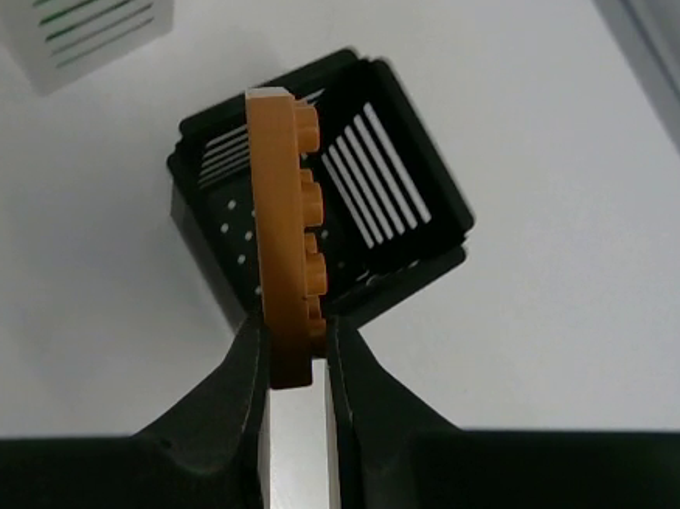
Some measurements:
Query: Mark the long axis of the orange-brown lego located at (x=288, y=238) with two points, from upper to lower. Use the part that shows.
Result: (x=275, y=88) and (x=301, y=387)
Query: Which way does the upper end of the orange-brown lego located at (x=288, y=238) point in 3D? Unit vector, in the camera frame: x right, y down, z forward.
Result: [-0.07, -0.97, -0.25]
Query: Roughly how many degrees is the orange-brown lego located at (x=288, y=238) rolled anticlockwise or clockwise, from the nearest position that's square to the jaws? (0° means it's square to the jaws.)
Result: 5° anticlockwise
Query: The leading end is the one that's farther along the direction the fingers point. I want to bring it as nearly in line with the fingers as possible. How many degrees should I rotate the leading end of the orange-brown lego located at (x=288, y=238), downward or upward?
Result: turn it 53° downward
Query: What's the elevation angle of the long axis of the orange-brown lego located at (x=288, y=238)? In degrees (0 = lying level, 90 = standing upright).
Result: 20°
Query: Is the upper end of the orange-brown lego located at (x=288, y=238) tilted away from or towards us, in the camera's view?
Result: towards us
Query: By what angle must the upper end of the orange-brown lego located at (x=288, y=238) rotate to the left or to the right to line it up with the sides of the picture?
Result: turn it 5° to the right
